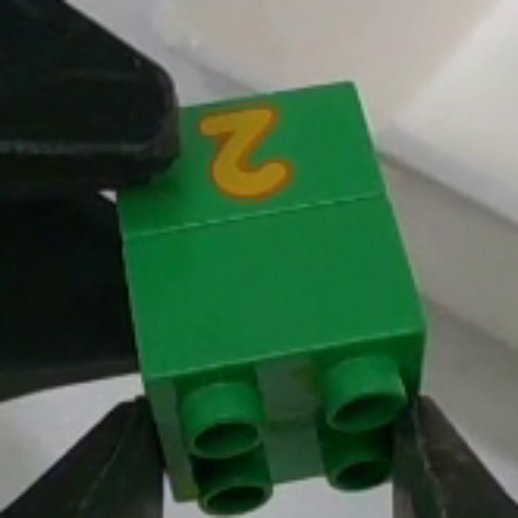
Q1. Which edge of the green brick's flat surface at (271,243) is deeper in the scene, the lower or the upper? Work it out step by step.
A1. Normal (right, down, forward): x=-0.02, y=-0.59, z=-0.81
Result: upper

